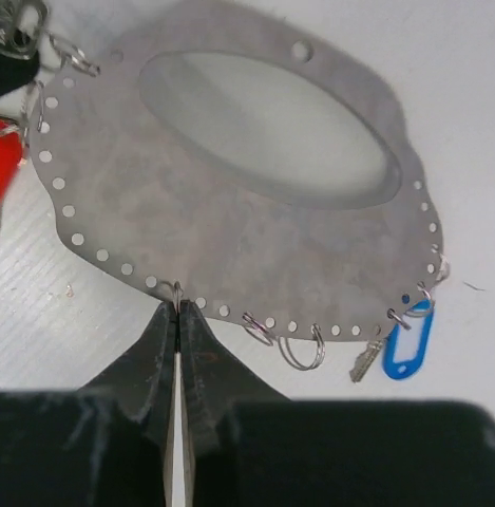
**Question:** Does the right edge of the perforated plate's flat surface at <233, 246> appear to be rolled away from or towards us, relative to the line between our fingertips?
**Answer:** Away from us.

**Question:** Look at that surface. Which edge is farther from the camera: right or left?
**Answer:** The right edge.

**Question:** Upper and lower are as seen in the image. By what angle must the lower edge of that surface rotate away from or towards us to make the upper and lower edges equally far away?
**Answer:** Turn it towards us by 3 degrees.

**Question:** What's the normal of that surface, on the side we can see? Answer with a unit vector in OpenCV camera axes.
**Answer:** x=0.37, y=0.07, z=-0.93

